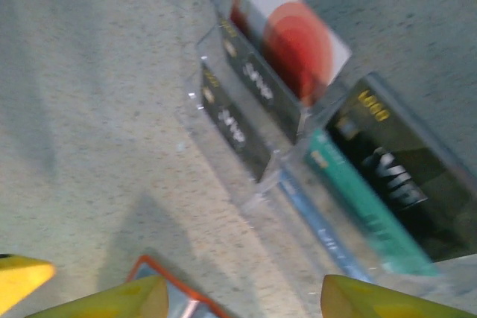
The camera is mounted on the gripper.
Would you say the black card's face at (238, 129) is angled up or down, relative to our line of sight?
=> Down
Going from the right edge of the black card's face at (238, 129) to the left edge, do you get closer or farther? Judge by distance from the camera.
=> Farther
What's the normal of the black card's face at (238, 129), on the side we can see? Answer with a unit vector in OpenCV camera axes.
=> [-0.81, 0.40, -0.42]
